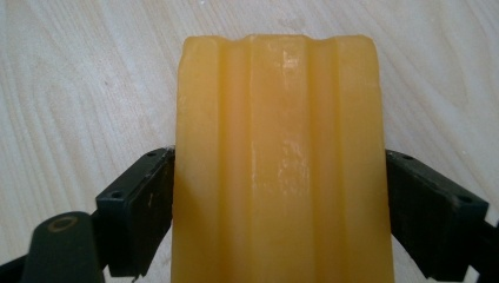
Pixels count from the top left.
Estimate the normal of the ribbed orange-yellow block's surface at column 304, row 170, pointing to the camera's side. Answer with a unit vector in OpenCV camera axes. (0.08, -0.11, -0.99)
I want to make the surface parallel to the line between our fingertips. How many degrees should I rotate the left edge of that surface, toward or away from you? Turn it 4 degrees away from me
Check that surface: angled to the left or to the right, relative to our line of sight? Right
